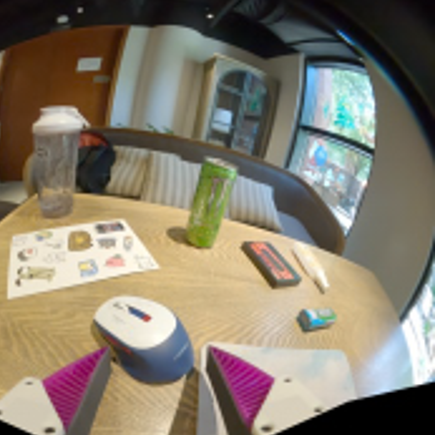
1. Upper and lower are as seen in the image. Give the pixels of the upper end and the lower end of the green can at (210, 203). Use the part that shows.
(222, 160) and (196, 245)
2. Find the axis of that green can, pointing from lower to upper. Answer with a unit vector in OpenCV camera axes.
x=0.31, y=-0.89, z=-0.35
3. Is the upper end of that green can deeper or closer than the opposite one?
Closer
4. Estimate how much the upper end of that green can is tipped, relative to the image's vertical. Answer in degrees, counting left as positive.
-17
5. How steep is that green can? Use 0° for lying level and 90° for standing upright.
89 degrees
